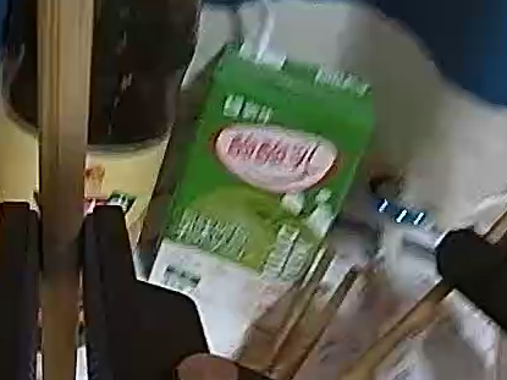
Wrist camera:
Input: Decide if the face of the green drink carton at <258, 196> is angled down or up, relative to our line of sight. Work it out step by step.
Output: Normal (right, down, forward): (-0.15, 0.50, -0.86)
Result: down
